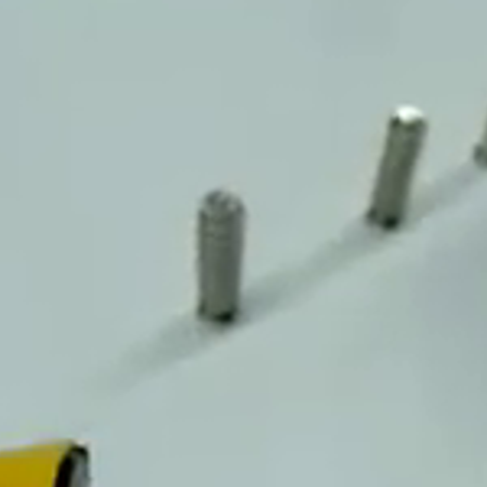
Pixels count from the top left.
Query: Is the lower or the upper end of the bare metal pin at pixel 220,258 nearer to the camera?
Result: The upper end.
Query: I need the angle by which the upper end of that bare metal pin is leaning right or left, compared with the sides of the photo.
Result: Right by 2°.
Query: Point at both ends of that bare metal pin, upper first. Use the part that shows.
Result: 222,193 and 218,322
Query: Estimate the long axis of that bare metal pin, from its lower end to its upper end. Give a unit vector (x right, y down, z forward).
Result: (0.05, -0.70, -0.71)
